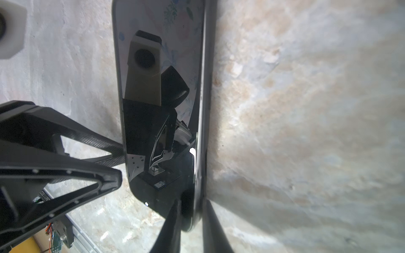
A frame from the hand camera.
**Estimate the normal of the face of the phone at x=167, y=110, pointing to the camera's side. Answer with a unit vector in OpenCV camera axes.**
(-0.37, 0.20, -0.91)

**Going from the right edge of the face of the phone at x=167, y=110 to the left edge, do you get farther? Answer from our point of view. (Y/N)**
Y

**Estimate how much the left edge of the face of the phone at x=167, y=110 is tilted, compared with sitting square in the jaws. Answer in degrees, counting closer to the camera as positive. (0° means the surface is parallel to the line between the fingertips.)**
-26

